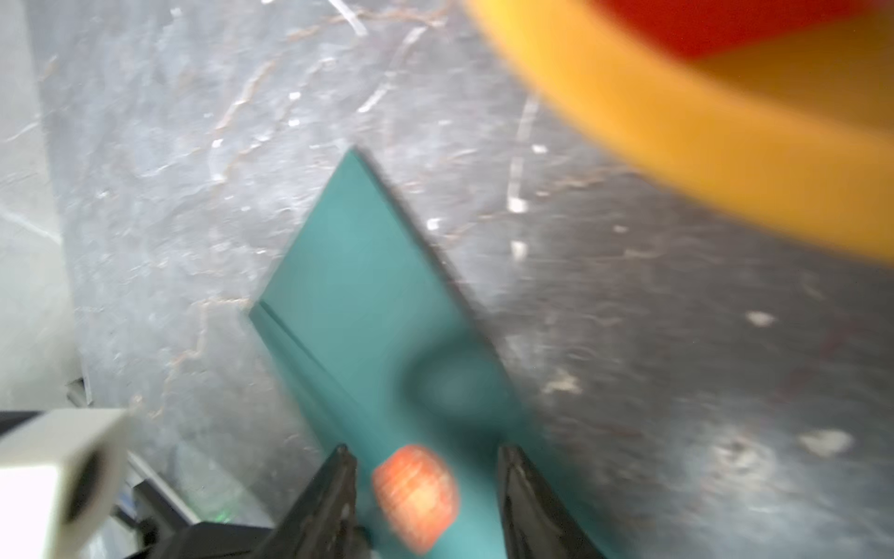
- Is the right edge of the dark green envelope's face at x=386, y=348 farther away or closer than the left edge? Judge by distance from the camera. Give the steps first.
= Normal (right, down, forward): [-0.44, 0.15, -0.88]
Result: closer
